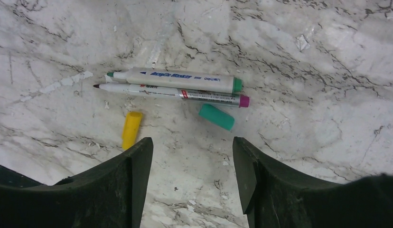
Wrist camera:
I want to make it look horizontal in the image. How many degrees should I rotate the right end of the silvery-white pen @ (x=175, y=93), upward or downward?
Turn it up by 6 degrees.

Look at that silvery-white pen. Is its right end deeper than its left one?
No.

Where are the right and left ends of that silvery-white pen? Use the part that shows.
(x=249, y=101) and (x=93, y=85)

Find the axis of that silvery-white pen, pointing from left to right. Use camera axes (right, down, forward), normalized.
[0.98, 0.12, -0.15]

